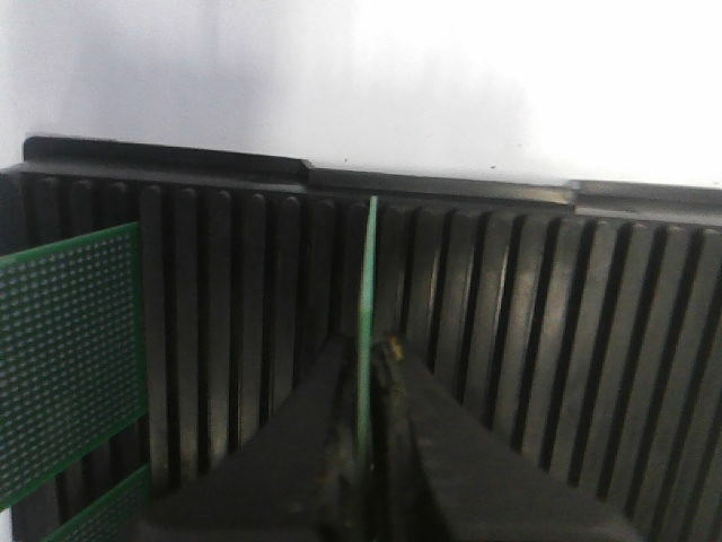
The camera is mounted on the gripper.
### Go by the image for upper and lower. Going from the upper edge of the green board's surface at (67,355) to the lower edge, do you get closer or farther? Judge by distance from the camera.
Farther.

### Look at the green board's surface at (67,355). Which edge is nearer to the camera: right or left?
Left.

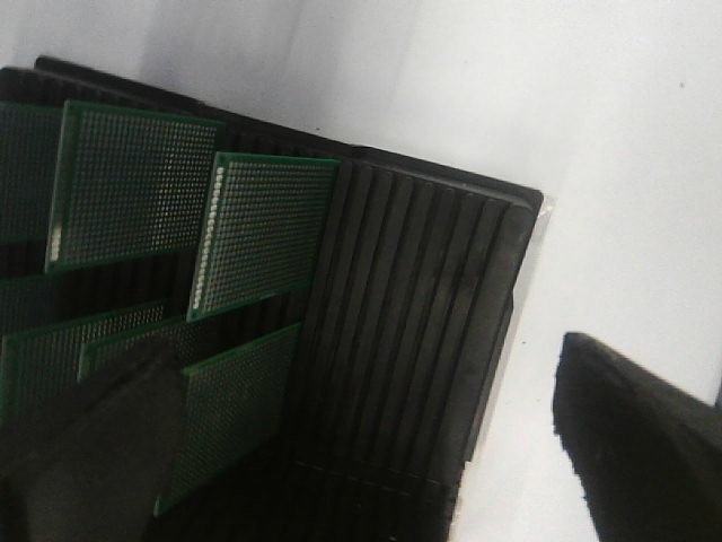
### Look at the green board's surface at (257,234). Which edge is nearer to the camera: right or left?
Left.

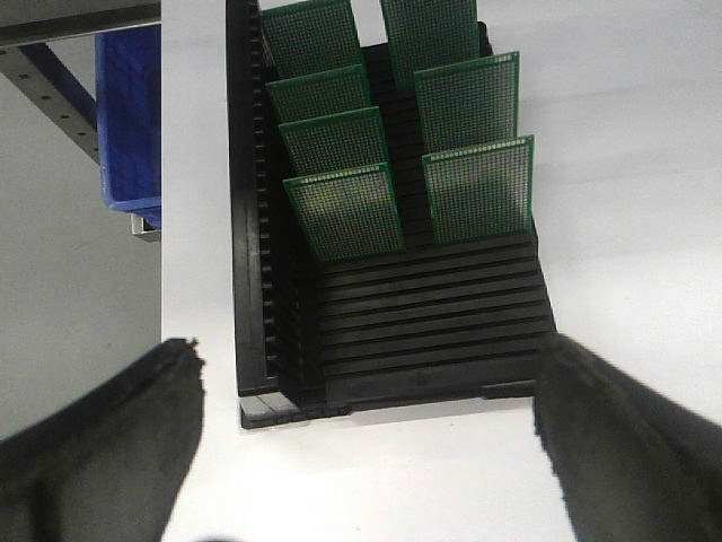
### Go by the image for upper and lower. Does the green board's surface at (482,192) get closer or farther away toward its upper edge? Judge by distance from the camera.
Closer.

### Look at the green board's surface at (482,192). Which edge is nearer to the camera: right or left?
Left.

